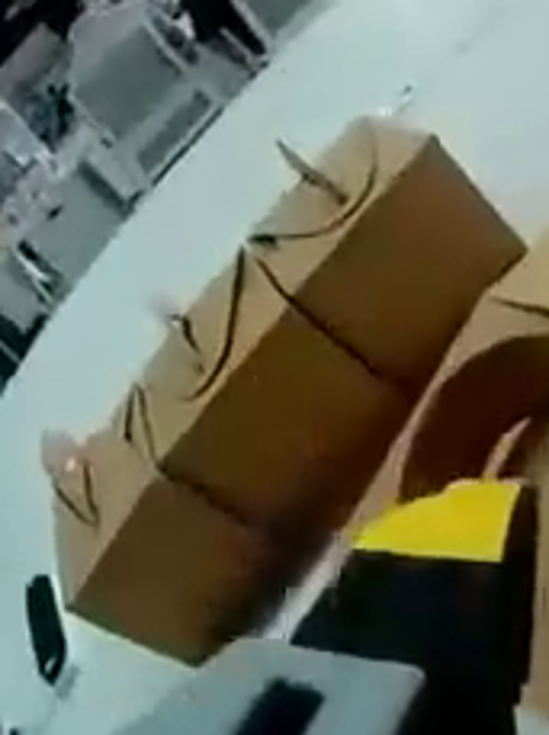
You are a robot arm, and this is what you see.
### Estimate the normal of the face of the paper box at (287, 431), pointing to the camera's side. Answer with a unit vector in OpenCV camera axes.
(0.28, 0.38, -0.88)

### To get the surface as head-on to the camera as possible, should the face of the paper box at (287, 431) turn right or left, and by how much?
turn it 20 degrees left

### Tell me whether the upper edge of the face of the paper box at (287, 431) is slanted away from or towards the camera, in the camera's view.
towards

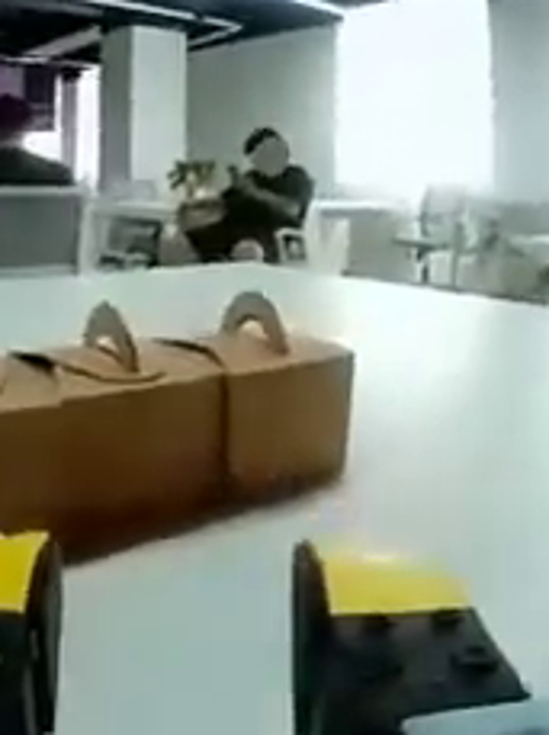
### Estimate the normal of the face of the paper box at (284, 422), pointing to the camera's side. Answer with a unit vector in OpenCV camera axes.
(0.60, 0.27, -0.76)

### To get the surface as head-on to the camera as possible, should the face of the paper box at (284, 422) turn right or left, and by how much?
turn it 40 degrees left

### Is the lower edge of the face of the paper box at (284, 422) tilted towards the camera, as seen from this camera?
nope

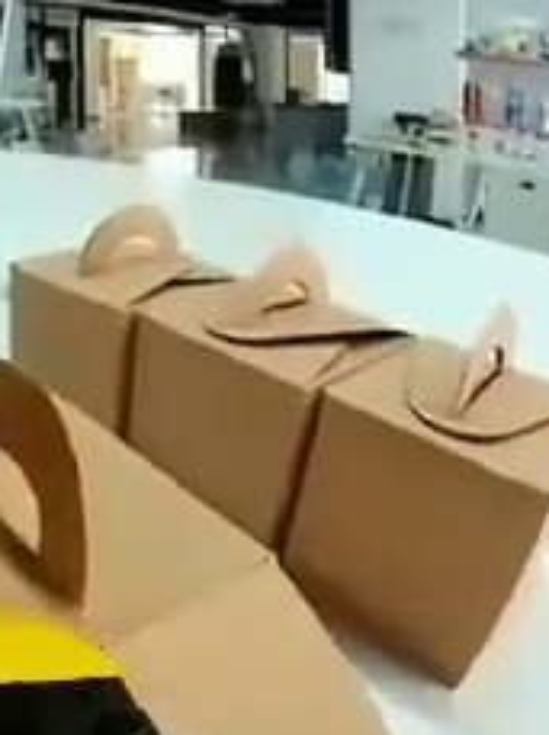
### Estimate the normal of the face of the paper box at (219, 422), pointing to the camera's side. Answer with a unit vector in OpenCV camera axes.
(-0.59, 0.23, -0.78)

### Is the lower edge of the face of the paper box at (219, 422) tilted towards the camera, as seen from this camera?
nope

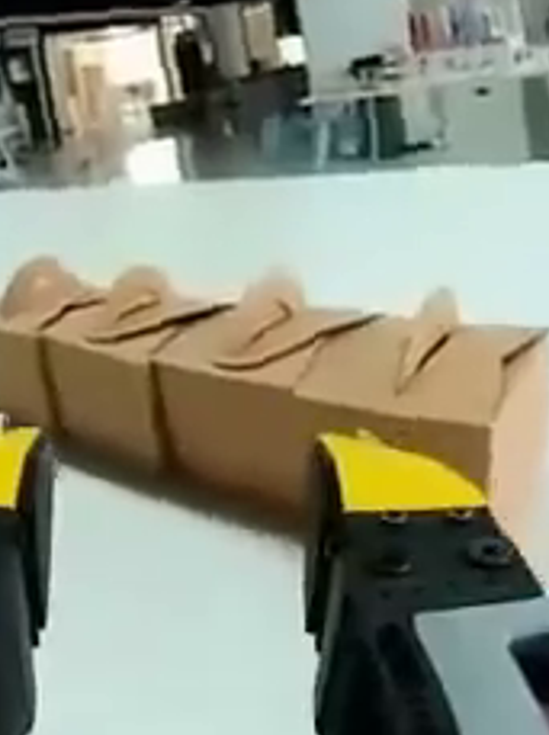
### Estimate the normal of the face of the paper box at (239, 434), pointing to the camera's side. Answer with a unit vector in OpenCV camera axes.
(-0.55, 0.43, -0.72)

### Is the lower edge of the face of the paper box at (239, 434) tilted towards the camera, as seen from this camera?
nope

